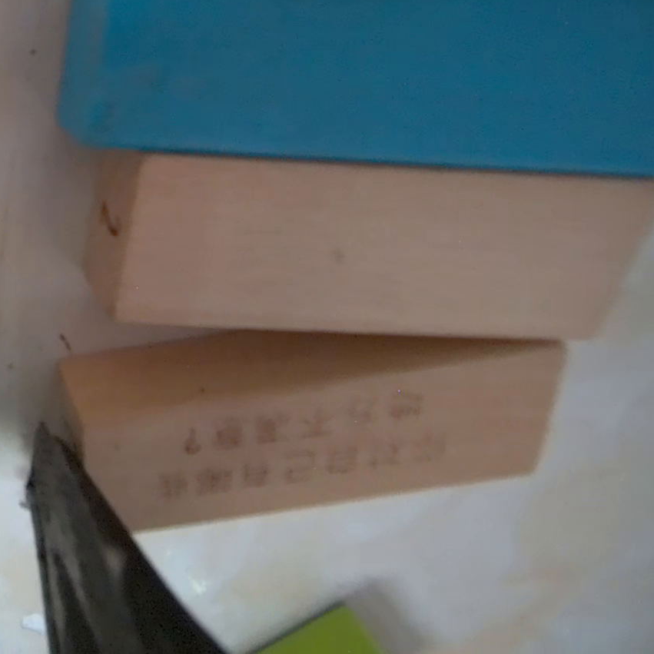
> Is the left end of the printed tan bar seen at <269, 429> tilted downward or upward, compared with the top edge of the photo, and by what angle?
downward by 5°
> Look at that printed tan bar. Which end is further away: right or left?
the right end
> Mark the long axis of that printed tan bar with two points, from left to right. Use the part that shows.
<49, 447> and <597, 402>
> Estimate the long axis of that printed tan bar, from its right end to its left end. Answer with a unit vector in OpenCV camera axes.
(-0.81, 0.15, -0.56)
